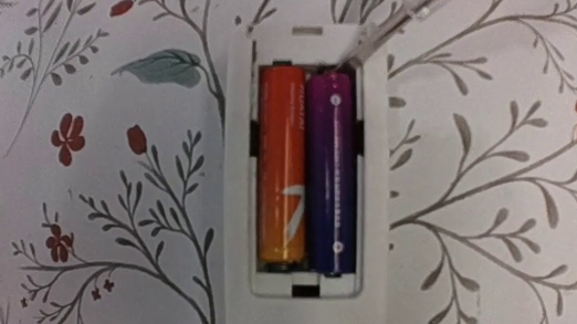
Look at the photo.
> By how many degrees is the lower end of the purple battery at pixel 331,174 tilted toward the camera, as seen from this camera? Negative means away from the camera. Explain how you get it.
Ends: lower 334,275; upper 327,72
Axis, upper to lower (right, down, forward): x=0.03, y=0.99, z=-0.10
Result: 4
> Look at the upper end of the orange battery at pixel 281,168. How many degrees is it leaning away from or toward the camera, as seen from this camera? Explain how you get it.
Ends: upper 283,65; lower 280,270
Axis, lower to upper (right, down, forward): x=0.01, y=-0.99, z=0.11
Result: away from the camera by 6°
